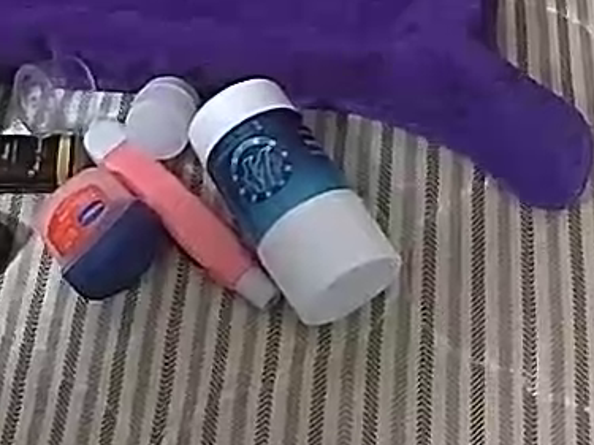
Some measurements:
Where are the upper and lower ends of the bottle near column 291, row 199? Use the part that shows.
column 224, row 89 and column 360, row 308
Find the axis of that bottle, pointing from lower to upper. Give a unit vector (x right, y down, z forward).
x=-0.49, y=-0.80, z=0.35
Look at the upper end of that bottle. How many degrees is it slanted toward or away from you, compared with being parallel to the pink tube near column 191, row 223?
4° away
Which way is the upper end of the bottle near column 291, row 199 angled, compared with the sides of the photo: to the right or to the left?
left
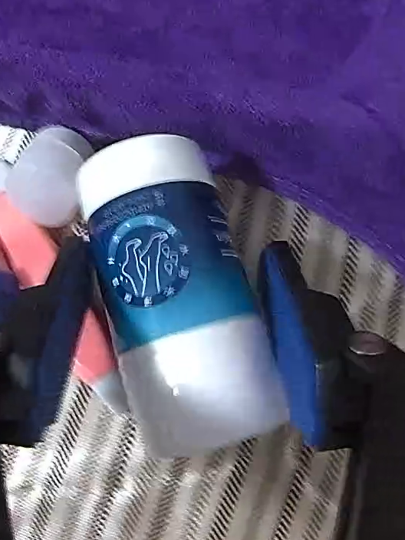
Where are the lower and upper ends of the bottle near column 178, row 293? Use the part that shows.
column 225, row 446 and column 135, row 137
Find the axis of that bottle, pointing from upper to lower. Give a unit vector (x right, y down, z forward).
x=0.29, y=0.95, z=-0.15
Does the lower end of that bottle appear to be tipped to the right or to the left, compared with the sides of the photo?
right
